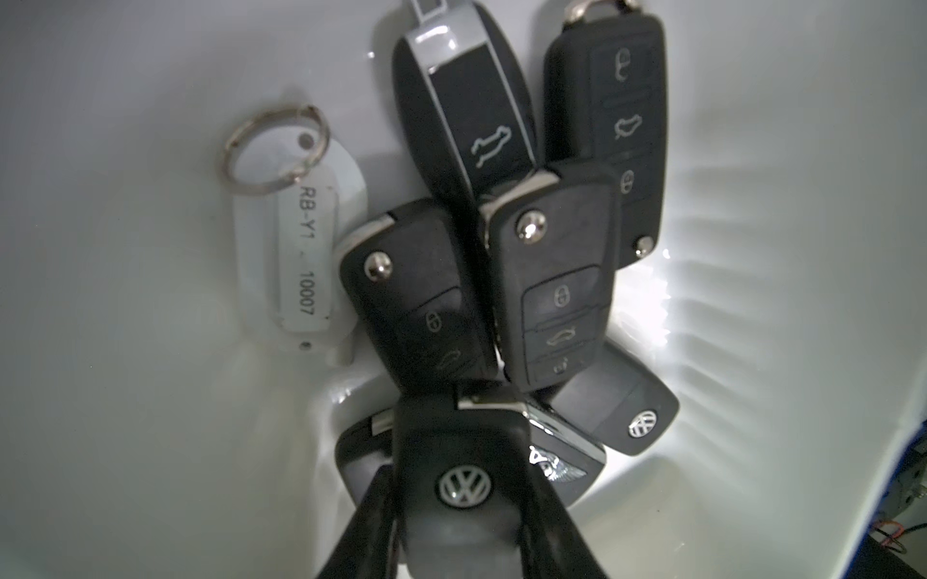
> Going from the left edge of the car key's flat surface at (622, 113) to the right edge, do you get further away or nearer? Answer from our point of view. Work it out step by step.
Normal (right, down, forward): x=0.22, y=0.33, z=-0.92
Result: further away
